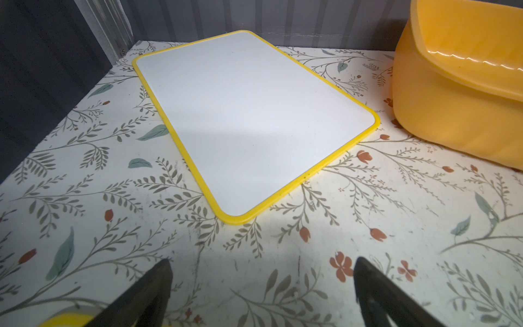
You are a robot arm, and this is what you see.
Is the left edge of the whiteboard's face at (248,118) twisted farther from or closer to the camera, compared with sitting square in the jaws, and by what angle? 1° closer
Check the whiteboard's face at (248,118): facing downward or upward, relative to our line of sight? up
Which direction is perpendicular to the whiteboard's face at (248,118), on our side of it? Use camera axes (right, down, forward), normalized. (0.02, -0.58, -0.81)
